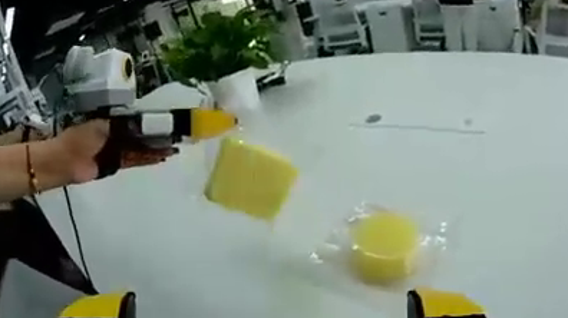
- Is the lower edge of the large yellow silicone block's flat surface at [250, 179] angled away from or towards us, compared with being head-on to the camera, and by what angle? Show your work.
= Normal (right, down, forward): (0.16, 0.07, -0.99)
Result: 8 deg away from us.
